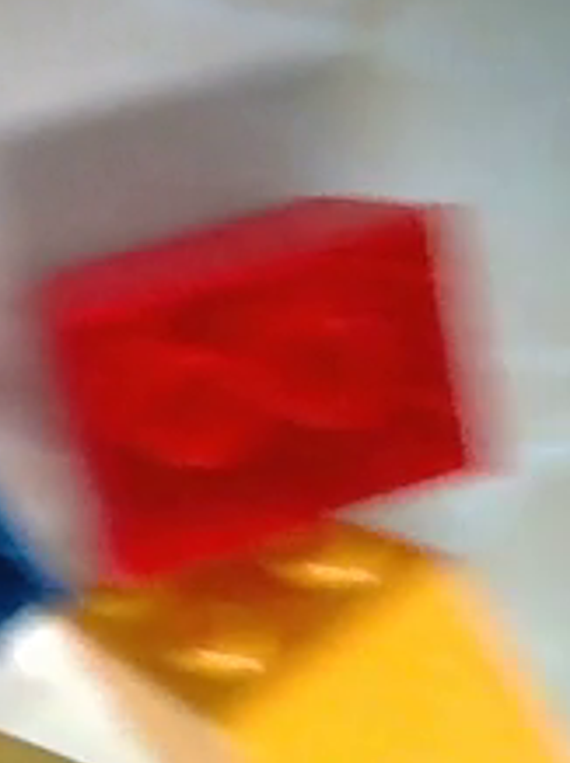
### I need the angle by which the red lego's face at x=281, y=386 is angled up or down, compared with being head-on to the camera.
Down by 13°.

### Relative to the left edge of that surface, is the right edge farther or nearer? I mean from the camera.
Farther.

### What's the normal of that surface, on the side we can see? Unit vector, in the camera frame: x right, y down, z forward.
(0.60, 0.17, -0.78)

